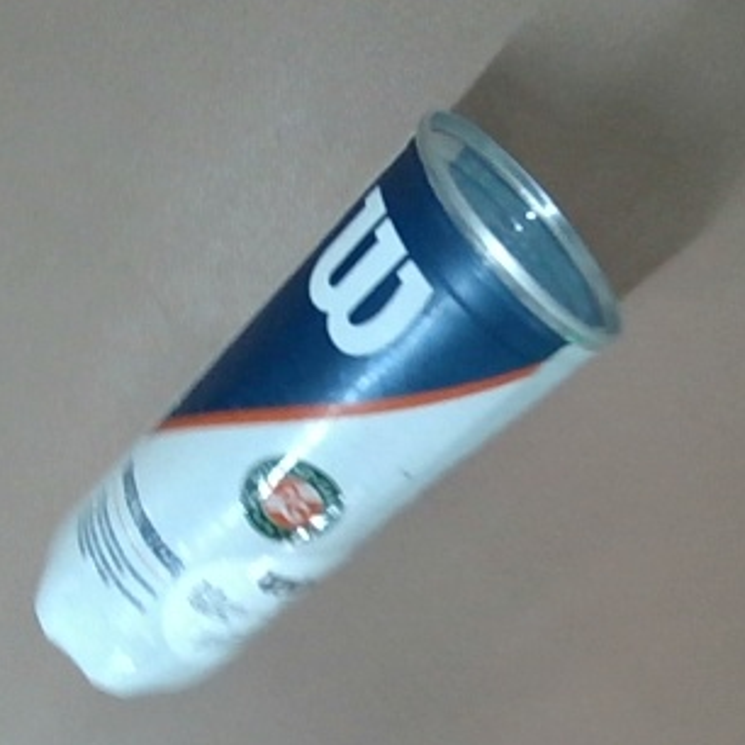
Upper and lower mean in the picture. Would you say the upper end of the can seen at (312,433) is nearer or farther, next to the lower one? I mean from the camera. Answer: Nearer
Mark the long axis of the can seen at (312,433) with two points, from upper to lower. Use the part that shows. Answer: (548,195) and (79,670)
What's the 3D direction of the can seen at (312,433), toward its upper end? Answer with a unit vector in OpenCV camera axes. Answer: (0.64, -0.64, -0.43)
